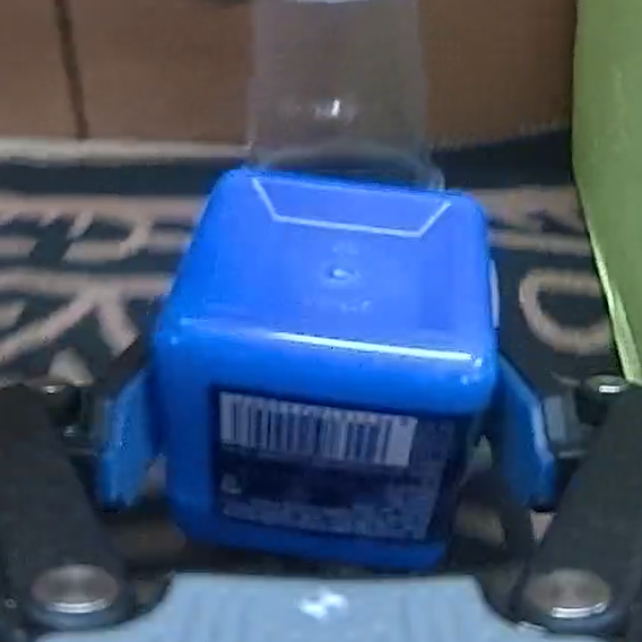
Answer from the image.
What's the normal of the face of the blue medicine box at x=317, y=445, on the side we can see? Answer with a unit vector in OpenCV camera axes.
[-0.12, 0.60, -0.79]
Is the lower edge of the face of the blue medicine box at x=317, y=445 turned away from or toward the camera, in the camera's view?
Away.
